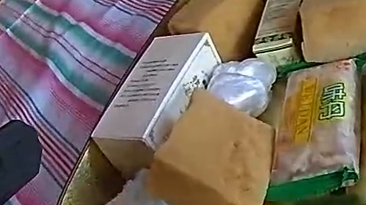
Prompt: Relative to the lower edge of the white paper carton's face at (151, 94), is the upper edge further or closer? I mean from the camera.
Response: further

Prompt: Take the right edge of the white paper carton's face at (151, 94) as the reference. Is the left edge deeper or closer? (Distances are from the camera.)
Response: deeper

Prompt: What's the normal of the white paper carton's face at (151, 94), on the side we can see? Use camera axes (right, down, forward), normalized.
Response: x=-0.45, y=-0.70, z=-0.56

